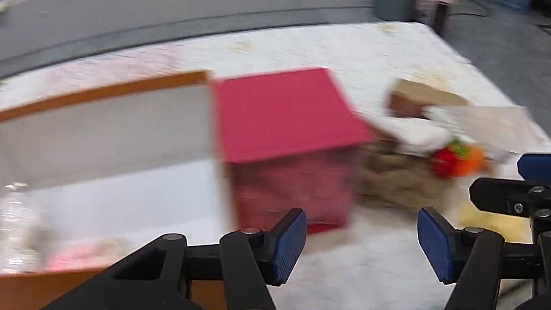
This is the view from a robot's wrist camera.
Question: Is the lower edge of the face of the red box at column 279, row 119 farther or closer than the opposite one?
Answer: closer

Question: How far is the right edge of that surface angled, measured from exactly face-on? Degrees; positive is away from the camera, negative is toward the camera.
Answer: 0

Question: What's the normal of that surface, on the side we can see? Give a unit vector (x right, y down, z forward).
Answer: [-0.02, -0.71, -0.70]

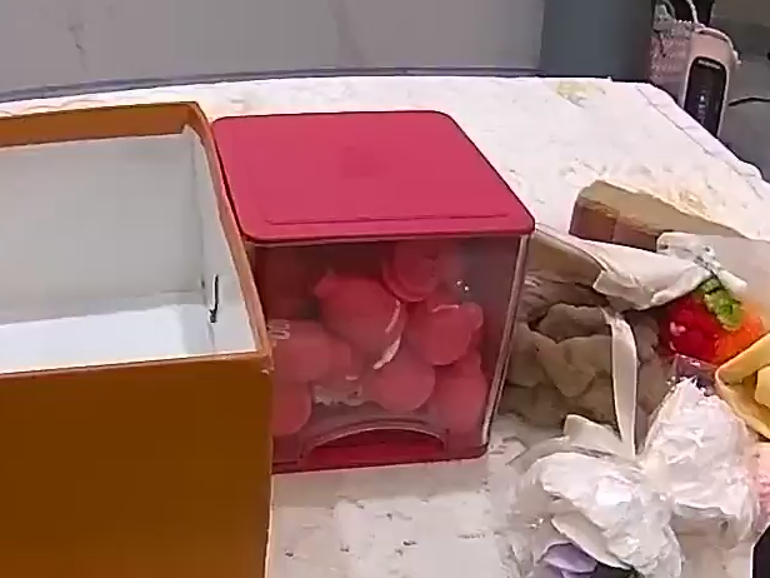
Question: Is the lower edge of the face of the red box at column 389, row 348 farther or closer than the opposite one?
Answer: farther

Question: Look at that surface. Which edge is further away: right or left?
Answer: right

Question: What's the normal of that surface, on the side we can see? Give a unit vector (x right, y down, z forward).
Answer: [0.24, 0.47, -0.85]

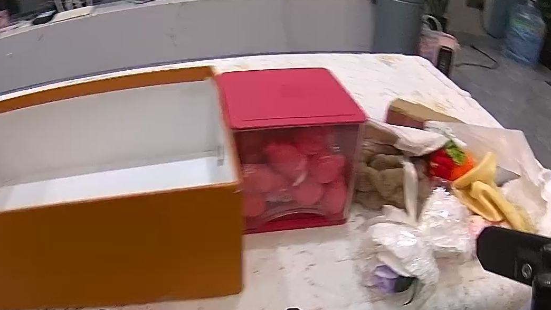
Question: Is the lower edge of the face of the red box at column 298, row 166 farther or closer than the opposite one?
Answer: farther

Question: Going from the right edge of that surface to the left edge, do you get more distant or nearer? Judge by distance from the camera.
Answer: nearer

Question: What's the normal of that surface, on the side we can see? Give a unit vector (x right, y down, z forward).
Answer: [0.19, 0.51, -0.84]

